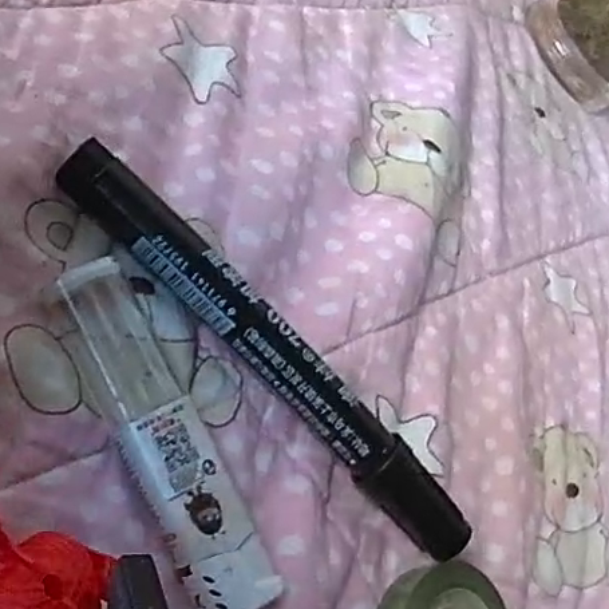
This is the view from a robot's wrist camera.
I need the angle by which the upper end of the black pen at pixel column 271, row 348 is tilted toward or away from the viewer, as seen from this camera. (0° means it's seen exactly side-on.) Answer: Toward by 14 degrees
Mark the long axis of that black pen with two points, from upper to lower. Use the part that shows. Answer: column 69, row 155 and column 460, row 551
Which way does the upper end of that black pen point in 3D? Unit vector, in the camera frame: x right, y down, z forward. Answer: x=-0.69, y=-0.69, z=-0.21
